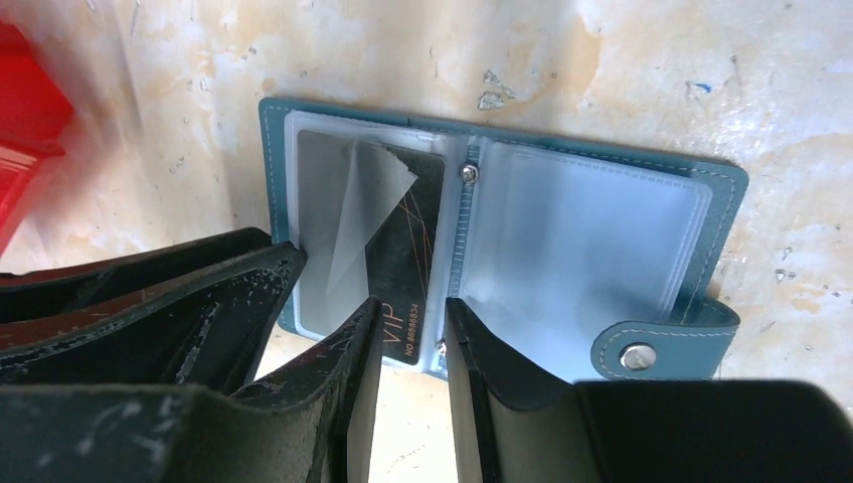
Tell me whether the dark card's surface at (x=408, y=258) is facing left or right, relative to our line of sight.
left
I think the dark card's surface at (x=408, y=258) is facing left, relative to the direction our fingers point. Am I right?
yes
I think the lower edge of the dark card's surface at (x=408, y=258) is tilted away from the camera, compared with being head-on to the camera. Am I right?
yes
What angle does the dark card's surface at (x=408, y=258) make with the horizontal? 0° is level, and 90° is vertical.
1°
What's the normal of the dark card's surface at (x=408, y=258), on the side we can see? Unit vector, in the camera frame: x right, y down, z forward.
[-0.31, 0.37, -0.87]
